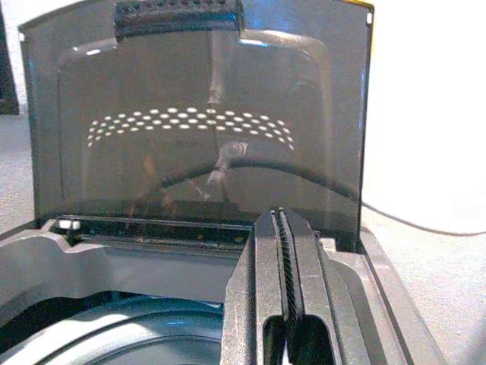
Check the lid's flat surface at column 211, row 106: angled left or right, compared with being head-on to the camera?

left

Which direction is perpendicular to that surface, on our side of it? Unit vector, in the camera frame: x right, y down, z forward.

(-0.20, 0.27, -0.94)

